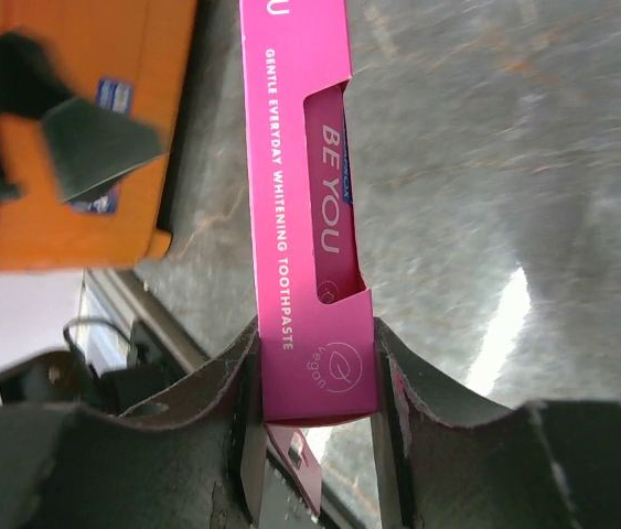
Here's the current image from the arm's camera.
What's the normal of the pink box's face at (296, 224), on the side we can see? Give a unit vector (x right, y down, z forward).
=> (-0.01, -0.13, -0.99)
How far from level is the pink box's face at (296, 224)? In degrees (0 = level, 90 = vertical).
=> 46°
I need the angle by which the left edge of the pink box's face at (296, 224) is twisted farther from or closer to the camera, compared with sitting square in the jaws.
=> Closer by 1°
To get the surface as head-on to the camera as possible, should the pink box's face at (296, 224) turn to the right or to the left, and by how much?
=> Turn it right by 2°
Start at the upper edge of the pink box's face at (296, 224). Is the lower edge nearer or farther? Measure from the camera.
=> Nearer
